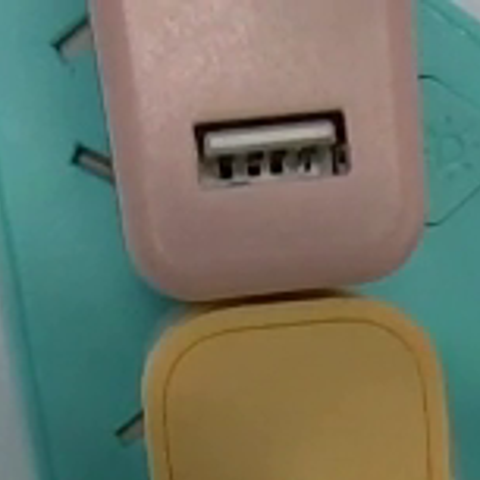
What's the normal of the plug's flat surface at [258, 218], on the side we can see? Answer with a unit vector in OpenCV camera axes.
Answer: [0.08, 0.09, -0.99]
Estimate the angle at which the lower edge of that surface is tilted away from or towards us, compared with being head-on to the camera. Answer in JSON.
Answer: {"direction": "away", "degrees": 4}
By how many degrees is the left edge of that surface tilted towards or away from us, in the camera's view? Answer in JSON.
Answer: {"direction": "towards", "degrees": 5}
